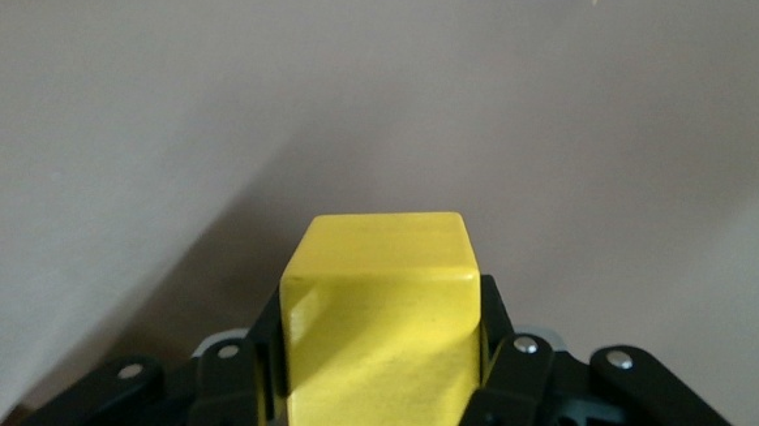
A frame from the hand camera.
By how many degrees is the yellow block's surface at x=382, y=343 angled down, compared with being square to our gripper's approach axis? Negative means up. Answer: -3
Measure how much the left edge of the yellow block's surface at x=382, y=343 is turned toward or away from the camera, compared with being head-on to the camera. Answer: 1° away
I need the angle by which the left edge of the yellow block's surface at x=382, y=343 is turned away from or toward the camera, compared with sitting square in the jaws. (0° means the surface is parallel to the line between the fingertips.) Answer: 2° toward
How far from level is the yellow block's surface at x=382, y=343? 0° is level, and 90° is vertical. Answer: 11°
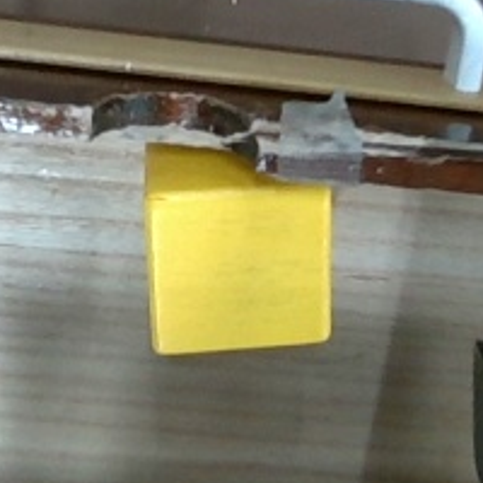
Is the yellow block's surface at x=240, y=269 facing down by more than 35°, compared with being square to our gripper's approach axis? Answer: No
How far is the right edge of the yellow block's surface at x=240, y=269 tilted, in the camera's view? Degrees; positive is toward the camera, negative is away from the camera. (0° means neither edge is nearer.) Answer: -4
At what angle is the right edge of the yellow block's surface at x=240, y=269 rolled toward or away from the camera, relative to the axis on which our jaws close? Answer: 4° away
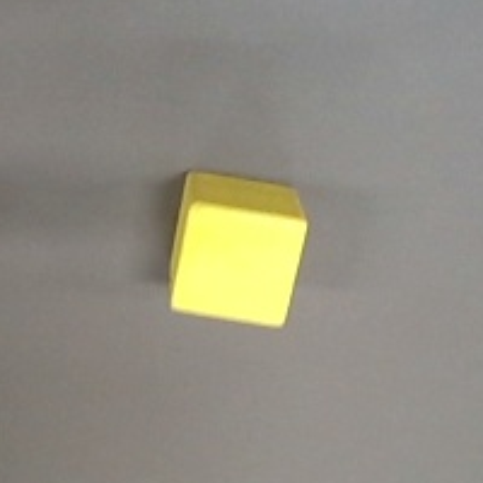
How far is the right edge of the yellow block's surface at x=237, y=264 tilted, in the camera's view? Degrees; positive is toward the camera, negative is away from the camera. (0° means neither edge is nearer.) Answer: -4
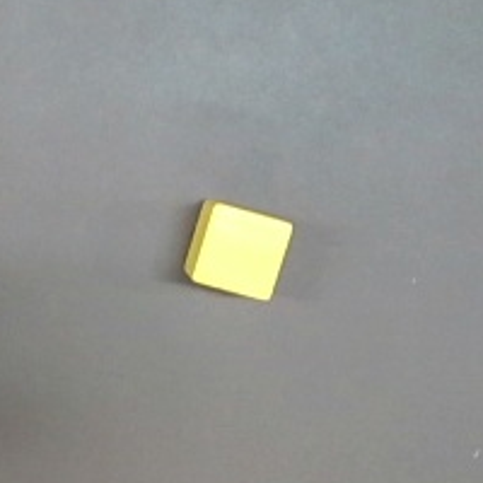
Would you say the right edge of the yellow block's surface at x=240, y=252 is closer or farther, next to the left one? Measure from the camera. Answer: Farther
